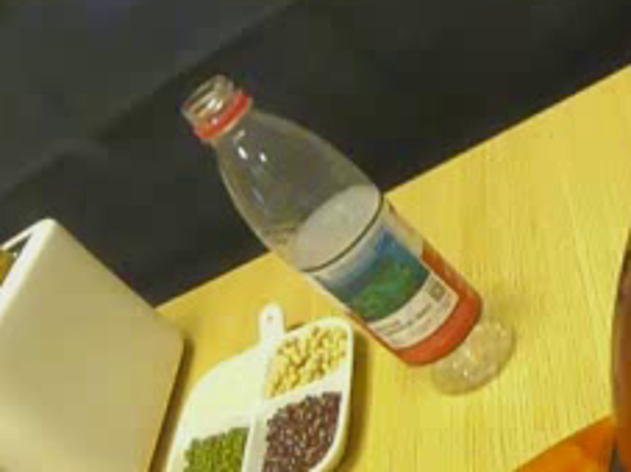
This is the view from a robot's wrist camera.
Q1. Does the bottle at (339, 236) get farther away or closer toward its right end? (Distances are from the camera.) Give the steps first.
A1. Ends: right (494, 376); left (196, 88)
Axis, left to right (right, down, forward): [0.65, 0.71, 0.27]
Result: farther away

